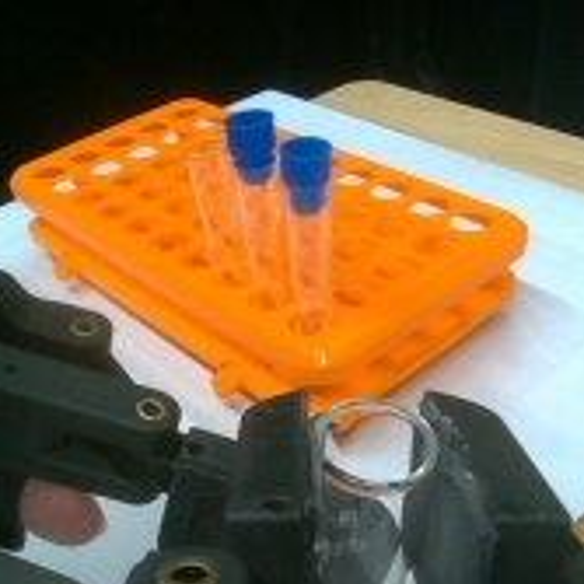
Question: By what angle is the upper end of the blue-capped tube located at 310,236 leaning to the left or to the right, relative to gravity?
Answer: 2° right

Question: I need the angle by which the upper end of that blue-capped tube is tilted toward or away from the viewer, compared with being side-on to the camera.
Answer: 32° toward

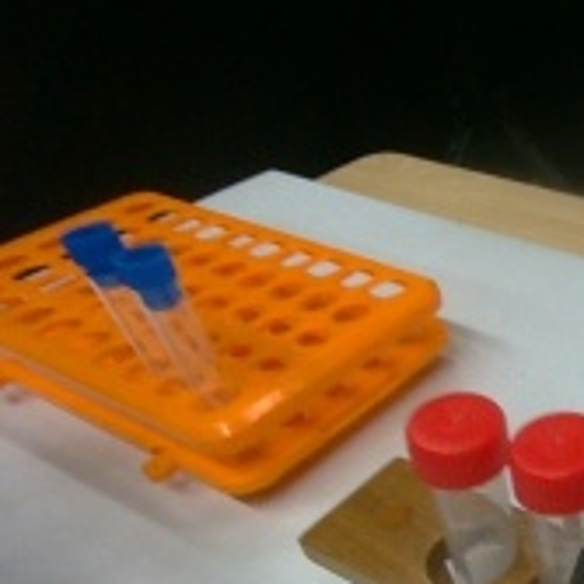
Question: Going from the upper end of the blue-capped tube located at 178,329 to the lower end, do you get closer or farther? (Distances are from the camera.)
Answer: farther

